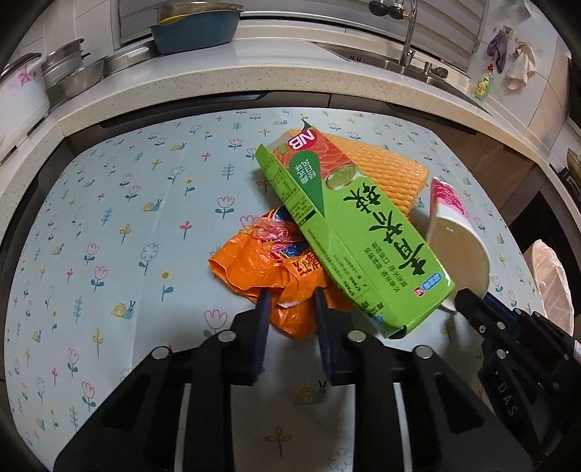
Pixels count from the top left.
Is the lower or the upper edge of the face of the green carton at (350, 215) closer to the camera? Lower
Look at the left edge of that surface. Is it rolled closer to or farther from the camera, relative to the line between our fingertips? Farther
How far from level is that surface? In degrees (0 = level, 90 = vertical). 33 degrees
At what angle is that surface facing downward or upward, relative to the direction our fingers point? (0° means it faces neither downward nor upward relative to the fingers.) 32 degrees up
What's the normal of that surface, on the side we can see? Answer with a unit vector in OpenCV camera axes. (-0.41, -0.26, -0.87)
